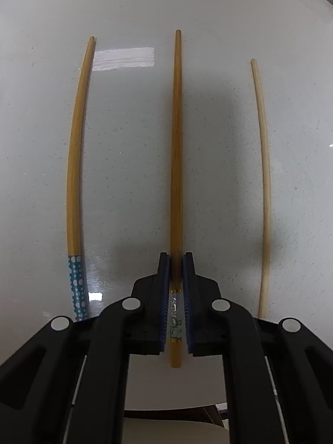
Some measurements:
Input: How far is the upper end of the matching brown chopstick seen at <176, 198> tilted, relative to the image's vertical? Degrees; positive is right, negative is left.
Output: 0
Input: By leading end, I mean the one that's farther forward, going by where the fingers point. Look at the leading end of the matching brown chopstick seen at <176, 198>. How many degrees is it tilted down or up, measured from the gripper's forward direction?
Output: 69° up
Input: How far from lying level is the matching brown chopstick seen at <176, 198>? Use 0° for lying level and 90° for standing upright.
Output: 2°
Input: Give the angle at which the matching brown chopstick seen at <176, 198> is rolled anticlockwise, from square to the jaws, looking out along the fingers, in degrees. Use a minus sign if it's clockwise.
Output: 0
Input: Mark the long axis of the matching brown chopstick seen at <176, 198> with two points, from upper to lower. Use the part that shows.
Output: <177, 29> and <176, 368>
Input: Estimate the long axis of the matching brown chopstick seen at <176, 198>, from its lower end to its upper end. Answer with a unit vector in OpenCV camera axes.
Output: x=0.01, y=-1.00, z=0.03
